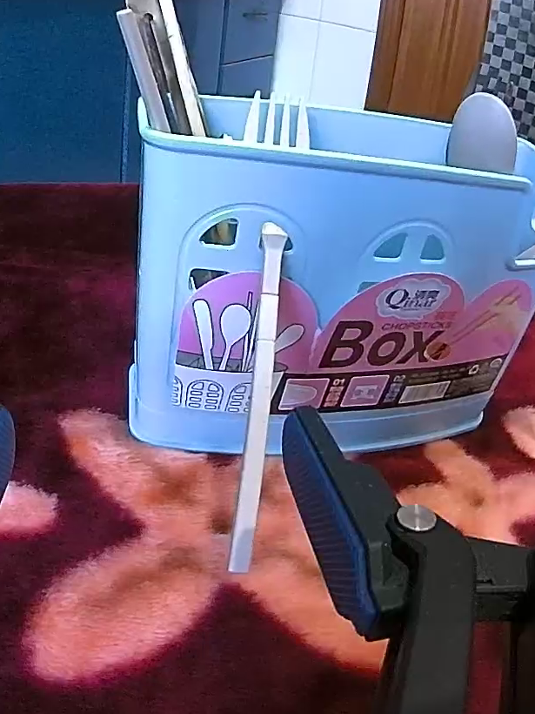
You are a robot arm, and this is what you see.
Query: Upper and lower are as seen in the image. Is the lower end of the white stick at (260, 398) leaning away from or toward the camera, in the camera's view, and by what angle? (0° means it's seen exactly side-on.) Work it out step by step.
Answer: Ends: lower (238, 573); upper (274, 222)
Axis, upper to lower (right, down, forward): x=-0.08, y=0.98, z=-0.18
Result: Toward by 6 degrees
